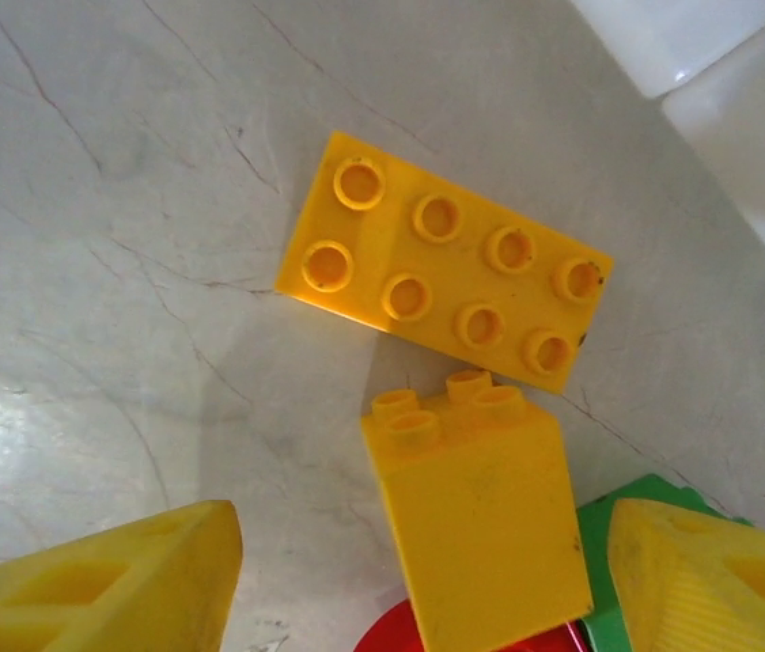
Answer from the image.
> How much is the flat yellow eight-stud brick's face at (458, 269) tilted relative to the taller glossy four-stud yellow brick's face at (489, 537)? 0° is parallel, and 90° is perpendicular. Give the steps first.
Normal (right, down, forward): x=0.17, y=0.09, z=-0.98
Other normal: x=0.15, y=0.11, z=-0.98
Result: 2°
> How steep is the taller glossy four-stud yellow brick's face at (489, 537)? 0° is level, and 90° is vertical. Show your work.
Normal (right, down, forward): x=0.15, y=0.11, z=-0.98
Up: x=0.16, y=0.13, z=-0.98
Result: 1°
